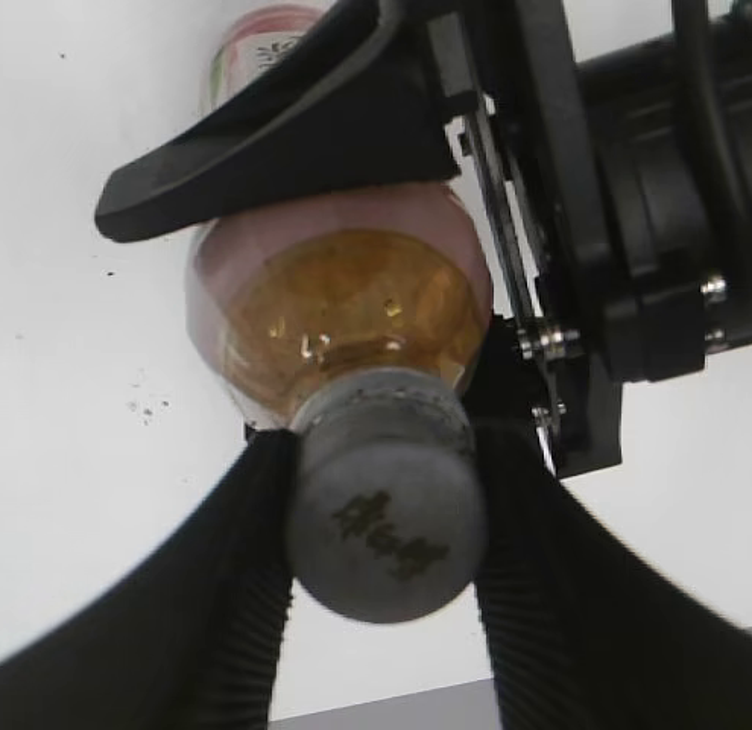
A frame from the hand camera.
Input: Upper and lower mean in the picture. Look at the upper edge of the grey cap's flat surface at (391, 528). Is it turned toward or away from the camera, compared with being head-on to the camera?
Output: toward
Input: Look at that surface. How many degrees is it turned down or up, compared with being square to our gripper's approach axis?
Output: 14° up
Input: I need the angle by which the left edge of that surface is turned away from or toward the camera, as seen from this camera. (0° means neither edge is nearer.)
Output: 2° toward
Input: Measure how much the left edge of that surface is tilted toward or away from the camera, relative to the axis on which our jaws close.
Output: 0°
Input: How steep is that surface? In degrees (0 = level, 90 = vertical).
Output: 24°
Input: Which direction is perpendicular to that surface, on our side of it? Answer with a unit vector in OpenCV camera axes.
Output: (0.01, 0.22, -0.98)
